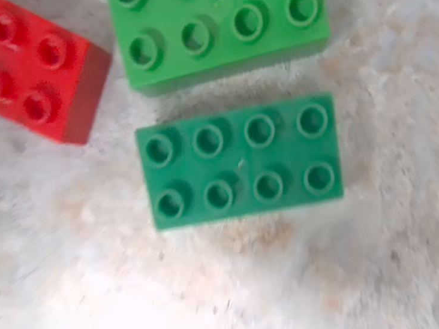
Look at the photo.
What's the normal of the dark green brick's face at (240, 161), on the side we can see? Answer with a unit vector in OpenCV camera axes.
(-0.19, -0.02, -0.98)
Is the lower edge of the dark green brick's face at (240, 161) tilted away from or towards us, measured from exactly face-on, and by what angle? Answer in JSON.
{"direction": "towards", "degrees": 2}
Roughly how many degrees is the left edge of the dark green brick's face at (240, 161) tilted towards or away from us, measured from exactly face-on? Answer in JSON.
{"direction": "away", "degrees": 8}
